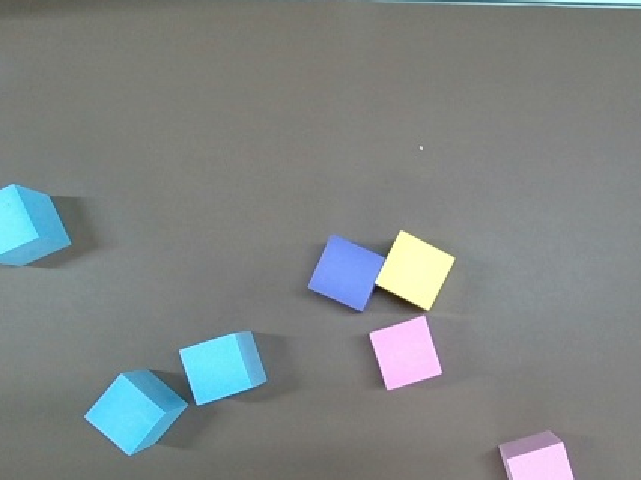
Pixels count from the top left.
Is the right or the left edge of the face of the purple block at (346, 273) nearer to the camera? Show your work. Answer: Normal (right, down, forward): (-0.20, -0.10, -0.97)
Result: the right edge
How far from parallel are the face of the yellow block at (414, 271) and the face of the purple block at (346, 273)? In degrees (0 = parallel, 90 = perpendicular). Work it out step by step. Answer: Normal (right, down, forward): (-0.20, -0.09, -0.98)
Other normal: (-0.20, -0.10, -0.97)
Result: 1°
